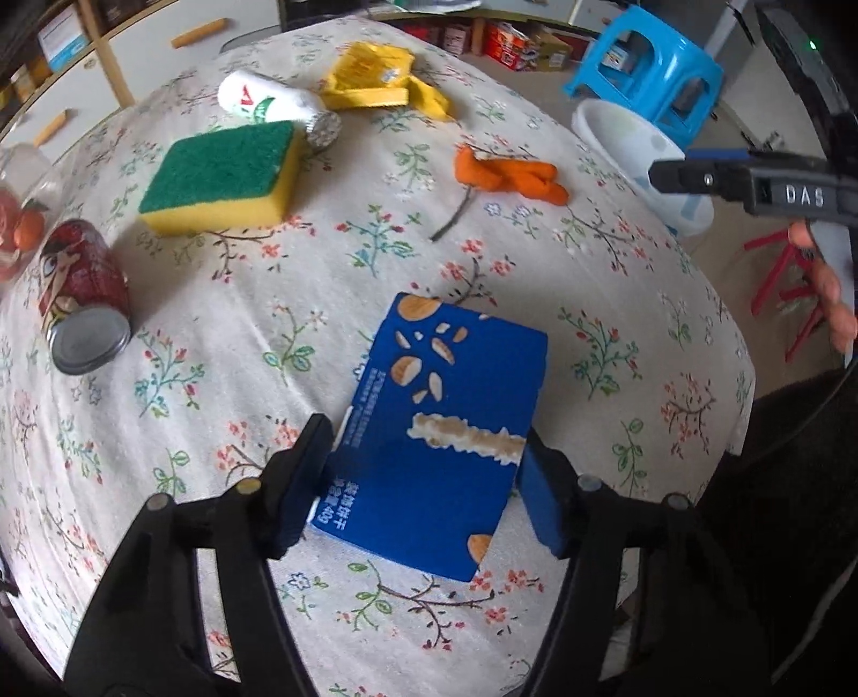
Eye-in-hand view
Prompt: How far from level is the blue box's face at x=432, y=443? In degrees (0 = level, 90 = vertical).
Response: 9 degrees

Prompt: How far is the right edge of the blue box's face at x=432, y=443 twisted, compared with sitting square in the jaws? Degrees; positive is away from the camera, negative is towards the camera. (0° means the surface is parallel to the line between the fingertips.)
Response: -2

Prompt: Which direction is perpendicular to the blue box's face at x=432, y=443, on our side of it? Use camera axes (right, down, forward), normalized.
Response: (0.01, -0.39, -0.92)

